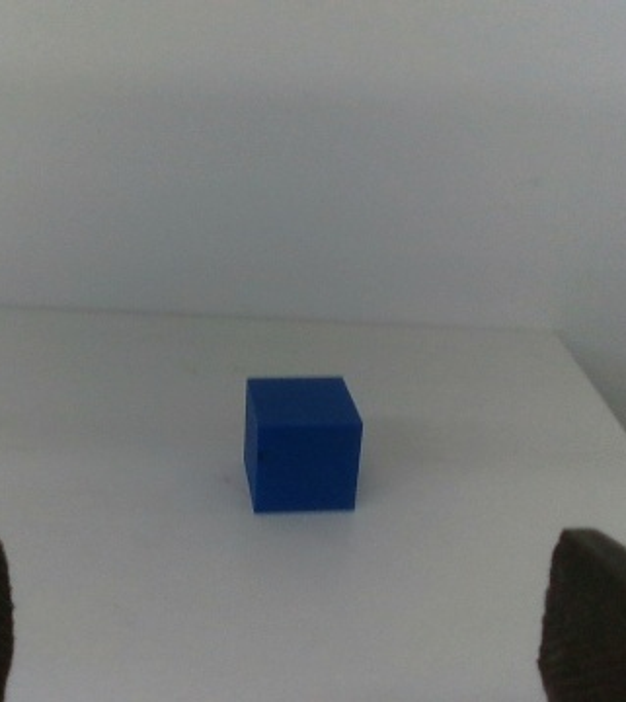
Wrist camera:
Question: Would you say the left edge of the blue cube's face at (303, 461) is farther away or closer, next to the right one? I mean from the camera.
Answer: Closer.

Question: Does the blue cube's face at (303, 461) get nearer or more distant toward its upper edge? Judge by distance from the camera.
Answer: Nearer.

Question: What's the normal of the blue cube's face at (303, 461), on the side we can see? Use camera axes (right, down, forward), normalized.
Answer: (0.18, 0.47, -0.86)

